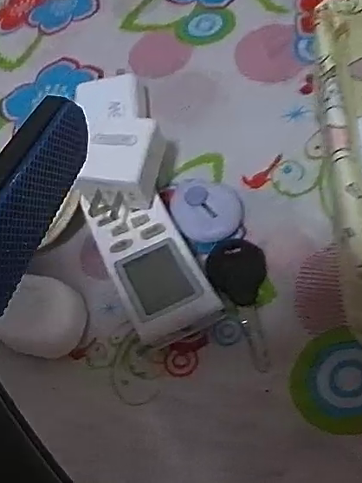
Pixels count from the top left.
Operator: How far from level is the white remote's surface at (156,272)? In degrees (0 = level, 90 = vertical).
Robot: 1°
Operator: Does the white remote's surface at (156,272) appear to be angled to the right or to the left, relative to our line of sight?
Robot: Left
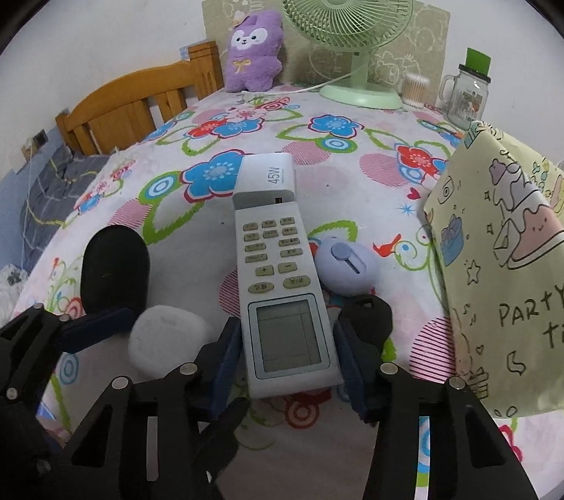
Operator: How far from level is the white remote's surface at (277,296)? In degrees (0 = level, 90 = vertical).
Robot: 1°
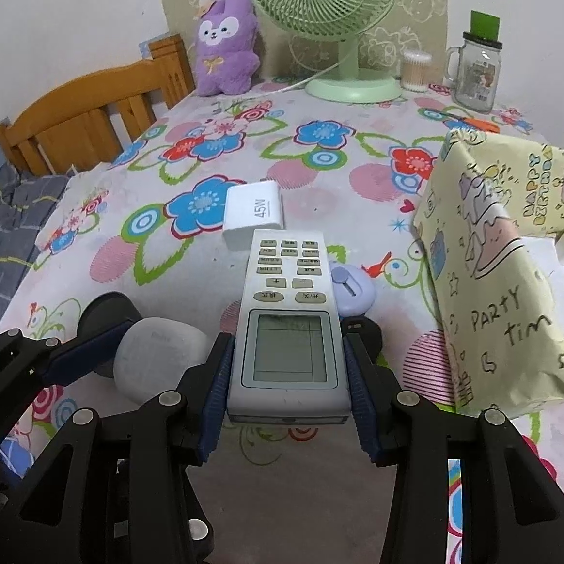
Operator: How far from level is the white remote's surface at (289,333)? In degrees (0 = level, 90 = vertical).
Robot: 15°
